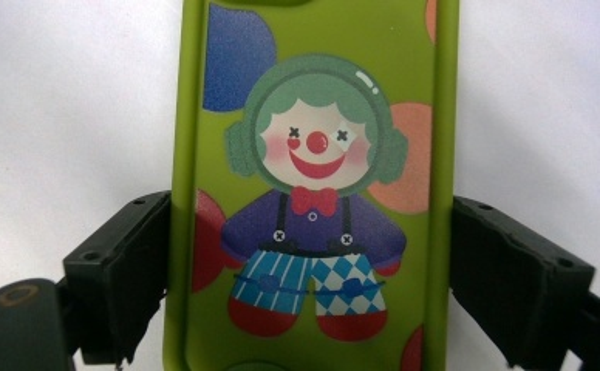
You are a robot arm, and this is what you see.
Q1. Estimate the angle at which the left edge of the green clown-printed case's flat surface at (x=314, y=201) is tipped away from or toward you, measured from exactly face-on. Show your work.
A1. Normal (right, down, forward): (0.07, -0.04, -1.00)
Result: 6 degrees toward.

